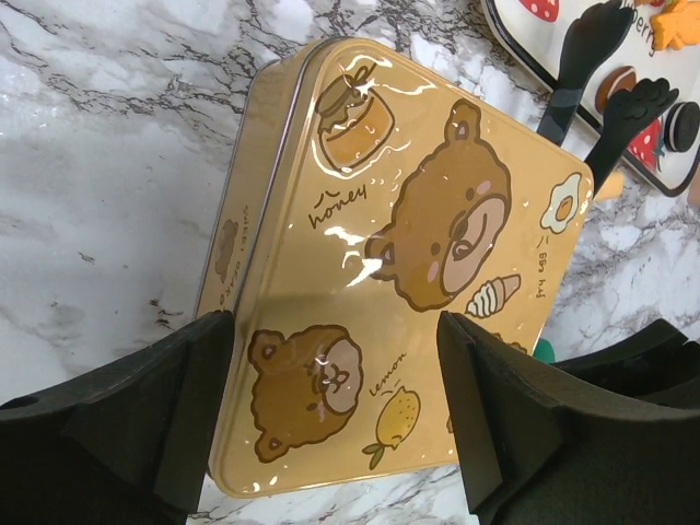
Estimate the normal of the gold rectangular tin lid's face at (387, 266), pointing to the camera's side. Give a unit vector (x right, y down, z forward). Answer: [0.51, 0.24, -0.83]
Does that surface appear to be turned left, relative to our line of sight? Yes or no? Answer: No.
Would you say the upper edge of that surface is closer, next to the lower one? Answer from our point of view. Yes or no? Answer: Yes.
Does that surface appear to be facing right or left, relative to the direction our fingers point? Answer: Right.
